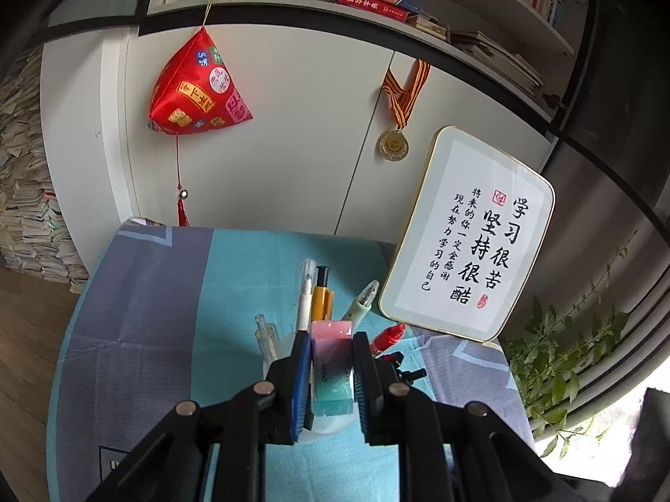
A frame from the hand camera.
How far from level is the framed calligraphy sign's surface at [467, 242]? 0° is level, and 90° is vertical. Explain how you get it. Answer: Normal (right, down, forward): (-0.05, 0.25, -0.97)
Up: (0.24, -0.72, -0.65)
Result: 65°
